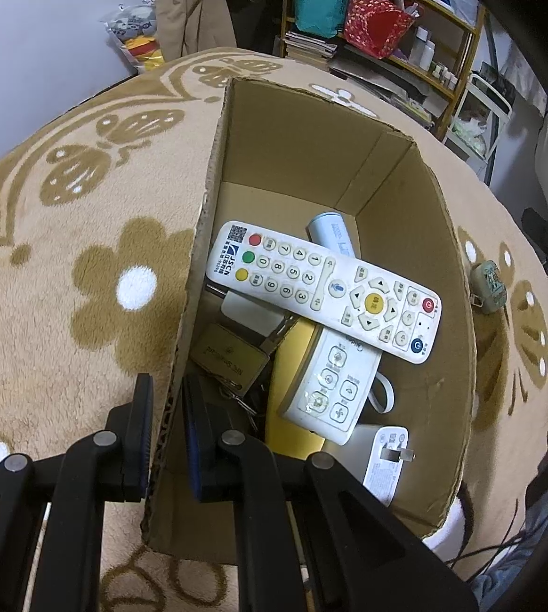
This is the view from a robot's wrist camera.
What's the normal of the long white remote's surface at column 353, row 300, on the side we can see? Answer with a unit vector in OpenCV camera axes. x=-0.19, y=-0.13, z=-0.97
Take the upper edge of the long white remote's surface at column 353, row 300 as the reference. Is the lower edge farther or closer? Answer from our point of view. closer
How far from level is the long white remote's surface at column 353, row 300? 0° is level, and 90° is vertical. 28 degrees
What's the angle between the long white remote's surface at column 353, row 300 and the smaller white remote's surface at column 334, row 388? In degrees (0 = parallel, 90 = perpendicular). 28 degrees
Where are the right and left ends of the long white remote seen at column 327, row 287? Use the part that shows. column 435, row 337 and column 212, row 245
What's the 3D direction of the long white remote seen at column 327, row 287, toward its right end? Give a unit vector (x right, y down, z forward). x=0.91, y=0.37, z=-0.20
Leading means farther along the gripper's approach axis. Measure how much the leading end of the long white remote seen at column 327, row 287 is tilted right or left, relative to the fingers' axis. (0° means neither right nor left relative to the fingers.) 52 degrees left
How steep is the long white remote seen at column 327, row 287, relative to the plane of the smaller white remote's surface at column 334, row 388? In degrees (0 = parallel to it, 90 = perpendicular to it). 20 degrees
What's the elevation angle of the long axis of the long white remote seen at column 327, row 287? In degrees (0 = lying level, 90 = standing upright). 13 degrees
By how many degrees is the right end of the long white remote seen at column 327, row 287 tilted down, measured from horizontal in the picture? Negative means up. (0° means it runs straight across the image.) 23
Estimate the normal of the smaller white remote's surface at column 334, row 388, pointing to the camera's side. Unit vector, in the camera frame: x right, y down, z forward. x=0.28, y=-0.25, z=-0.93
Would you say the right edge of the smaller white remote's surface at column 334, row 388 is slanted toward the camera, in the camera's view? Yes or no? no
